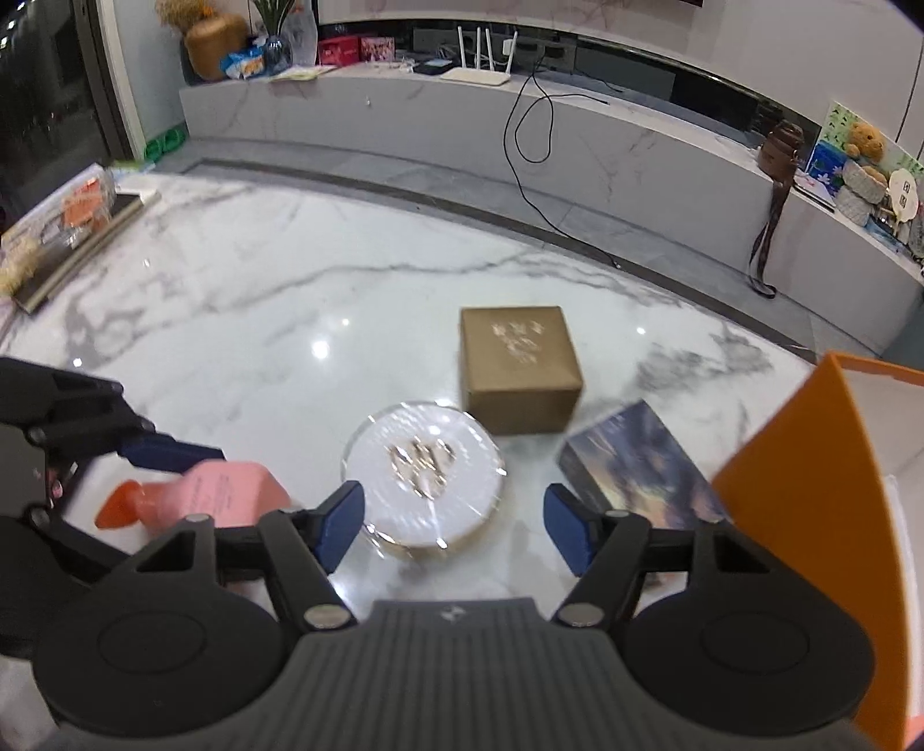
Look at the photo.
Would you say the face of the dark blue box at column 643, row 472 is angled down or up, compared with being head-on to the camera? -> up
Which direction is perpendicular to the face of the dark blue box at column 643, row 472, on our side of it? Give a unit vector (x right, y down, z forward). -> (0.01, -0.62, -0.79)
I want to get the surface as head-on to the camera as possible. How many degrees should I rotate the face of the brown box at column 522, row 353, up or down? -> turn it 38 degrees down
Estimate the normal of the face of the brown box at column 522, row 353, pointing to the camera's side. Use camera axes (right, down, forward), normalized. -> (0.01, -0.58, -0.82)
